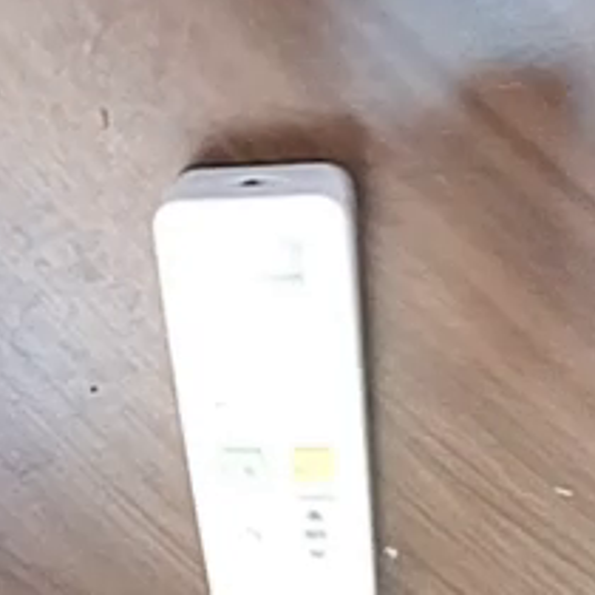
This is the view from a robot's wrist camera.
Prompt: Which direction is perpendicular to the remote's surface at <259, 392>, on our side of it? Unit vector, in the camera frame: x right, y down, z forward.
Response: [-0.08, 0.47, -0.88]

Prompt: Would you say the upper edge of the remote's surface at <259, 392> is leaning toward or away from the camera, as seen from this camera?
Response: toward the camera

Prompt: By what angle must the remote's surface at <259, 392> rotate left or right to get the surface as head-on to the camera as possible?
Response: turn it right by 8°

